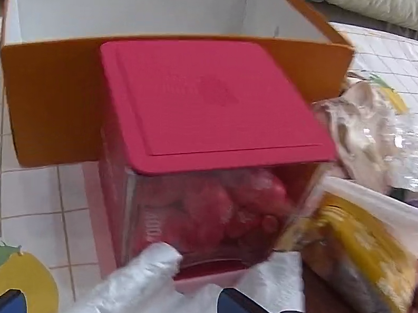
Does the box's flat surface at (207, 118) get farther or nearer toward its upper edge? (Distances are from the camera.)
Farther
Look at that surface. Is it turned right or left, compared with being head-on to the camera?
Right
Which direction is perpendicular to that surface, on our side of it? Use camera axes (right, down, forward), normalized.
(0.23, -0.68, -0.70)
